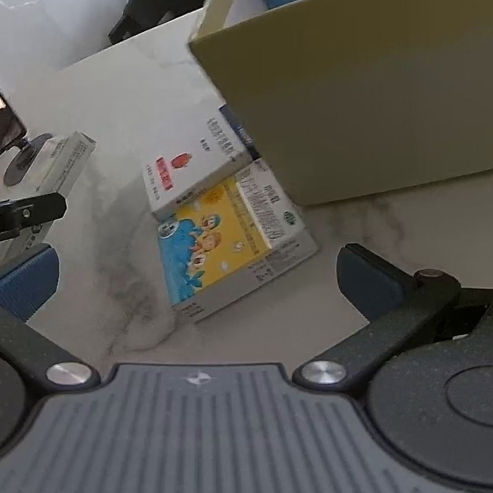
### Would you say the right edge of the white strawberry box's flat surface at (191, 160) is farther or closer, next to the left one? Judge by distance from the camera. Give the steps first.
Normal (right, down, forward): [-0.45, -0.51, -0.73]
Result: Closer.

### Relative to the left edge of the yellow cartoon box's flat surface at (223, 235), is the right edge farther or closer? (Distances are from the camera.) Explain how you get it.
Normal (right, down, forward): [-0.44, -0.53, -0.73]
Result: Closer.

